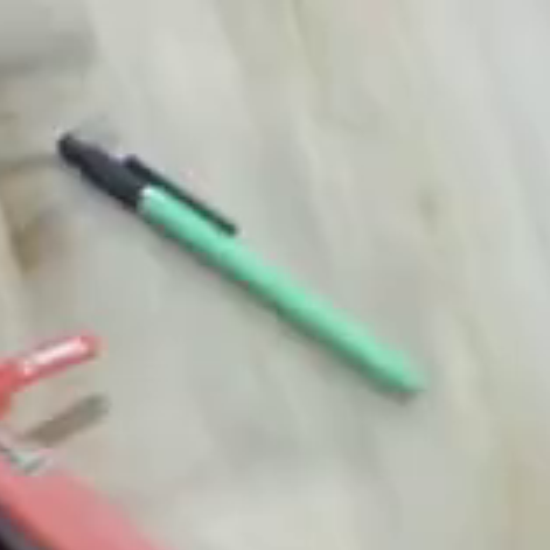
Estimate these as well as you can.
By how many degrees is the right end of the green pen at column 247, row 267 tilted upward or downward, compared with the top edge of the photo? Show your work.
Ends: right column 419, row 391; left column 63, row 134
Result: Down by 36 degrees.
